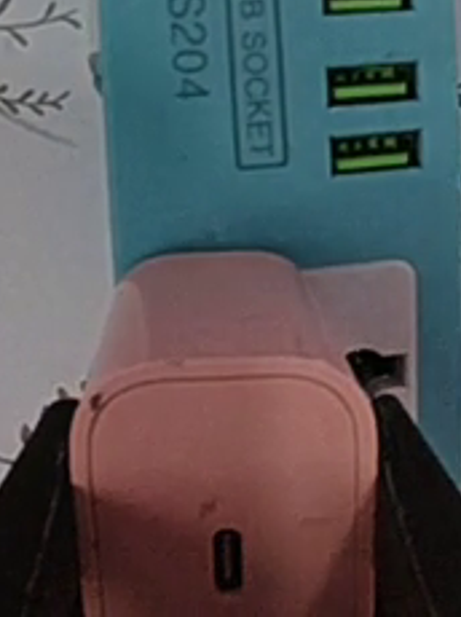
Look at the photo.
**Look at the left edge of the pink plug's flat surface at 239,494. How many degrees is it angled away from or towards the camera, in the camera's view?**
towards the camera by 4 degrees

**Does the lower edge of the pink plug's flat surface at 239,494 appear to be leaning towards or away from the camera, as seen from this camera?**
away from the camera

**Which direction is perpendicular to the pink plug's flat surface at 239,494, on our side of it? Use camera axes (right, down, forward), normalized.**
x=0.06, y=0.27, z=-0.96

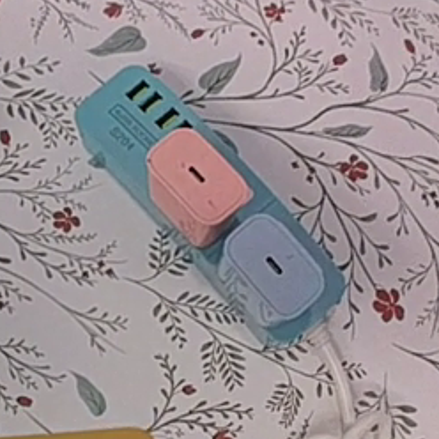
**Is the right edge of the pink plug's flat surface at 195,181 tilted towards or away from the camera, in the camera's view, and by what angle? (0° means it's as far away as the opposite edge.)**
away from the camera by 2 degrees

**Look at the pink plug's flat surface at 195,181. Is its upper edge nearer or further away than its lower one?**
further away

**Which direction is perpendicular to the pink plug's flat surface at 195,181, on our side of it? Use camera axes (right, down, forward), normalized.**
x=0.08, y=-0.26, z=-0.96

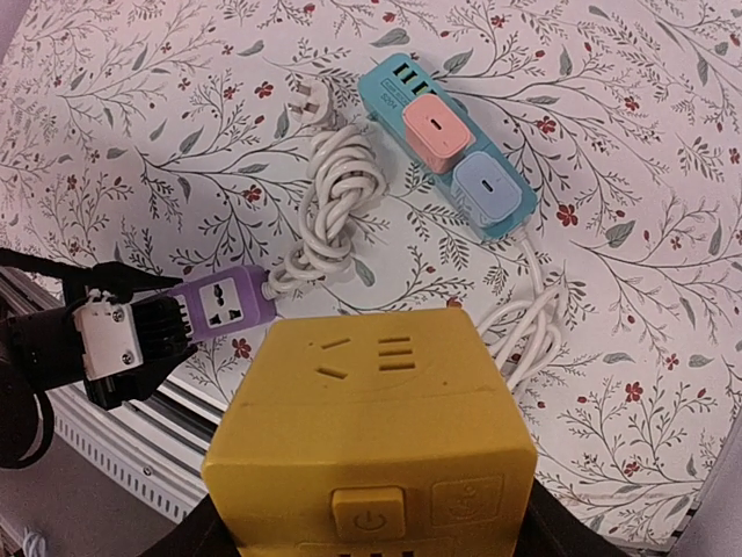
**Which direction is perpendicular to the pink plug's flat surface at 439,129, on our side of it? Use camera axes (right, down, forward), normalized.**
x=-0.14, y=0.04, z=-0.99

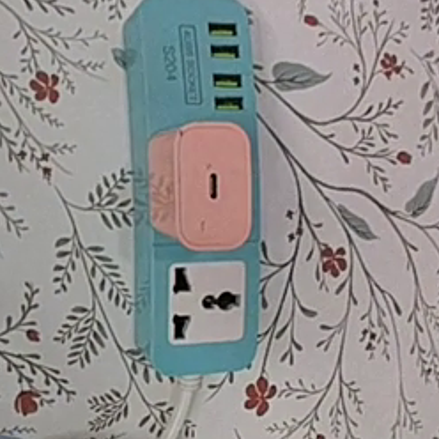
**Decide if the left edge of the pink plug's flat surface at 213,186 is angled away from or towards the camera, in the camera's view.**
towards the camera

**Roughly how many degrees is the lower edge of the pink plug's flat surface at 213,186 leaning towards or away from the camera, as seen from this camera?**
away from the camera by 1 degree

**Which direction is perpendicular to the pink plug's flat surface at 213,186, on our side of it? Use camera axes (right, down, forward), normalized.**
x=0.32, y=0.07, z=-0.94

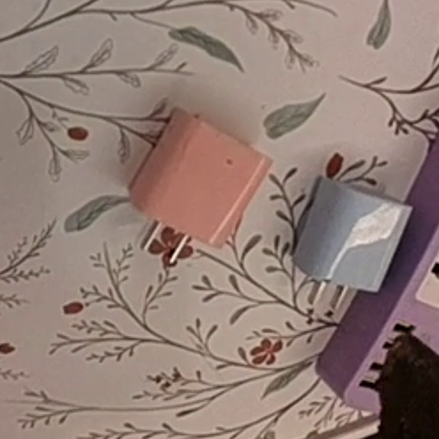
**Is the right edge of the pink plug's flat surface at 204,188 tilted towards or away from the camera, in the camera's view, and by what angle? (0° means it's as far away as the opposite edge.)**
away from the camera by 14 degrees

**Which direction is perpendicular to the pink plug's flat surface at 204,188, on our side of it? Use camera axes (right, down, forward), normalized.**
x=0.25, y=0.31, z=-0.92

